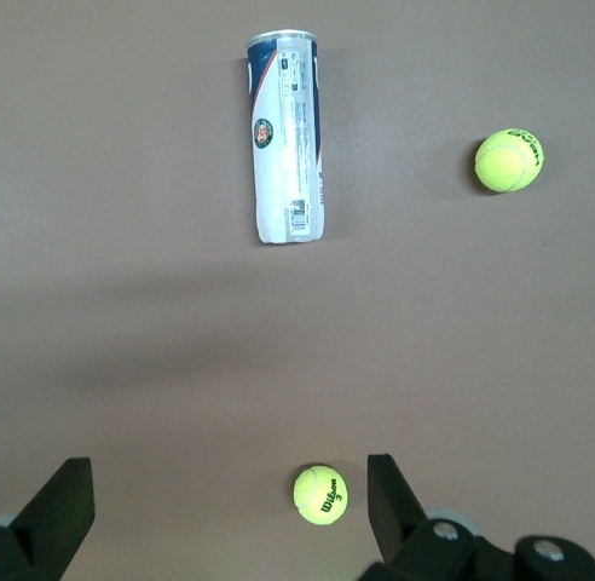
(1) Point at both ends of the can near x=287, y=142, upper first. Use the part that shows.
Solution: x=281, y=30 and x=293, y=242
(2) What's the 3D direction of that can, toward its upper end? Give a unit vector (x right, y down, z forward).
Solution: (-0.06, -0.98, -0.20)
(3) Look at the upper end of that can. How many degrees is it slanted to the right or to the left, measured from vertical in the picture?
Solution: to the left by 3°
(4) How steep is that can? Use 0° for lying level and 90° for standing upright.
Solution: 1°
